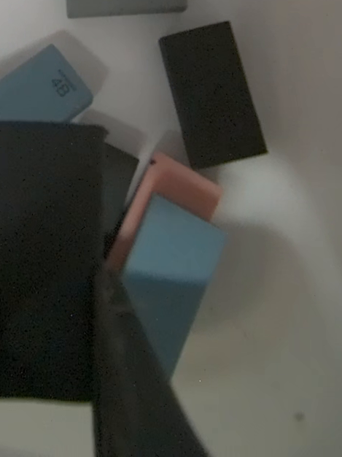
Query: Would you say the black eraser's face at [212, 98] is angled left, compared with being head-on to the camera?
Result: Nope.
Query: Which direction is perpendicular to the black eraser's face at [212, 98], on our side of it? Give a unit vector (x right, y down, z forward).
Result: x=0.11, y=0.22, z=-0.97
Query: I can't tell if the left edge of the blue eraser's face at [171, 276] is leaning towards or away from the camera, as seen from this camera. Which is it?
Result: Towards the camera.
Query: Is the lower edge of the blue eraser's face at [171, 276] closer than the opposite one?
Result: Nope.
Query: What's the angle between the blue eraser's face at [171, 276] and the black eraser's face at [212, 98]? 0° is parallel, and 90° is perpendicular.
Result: 3 deg.
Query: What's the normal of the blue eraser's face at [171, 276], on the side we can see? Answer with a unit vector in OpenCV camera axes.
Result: x=0.15, y=0.20, z=-0.97
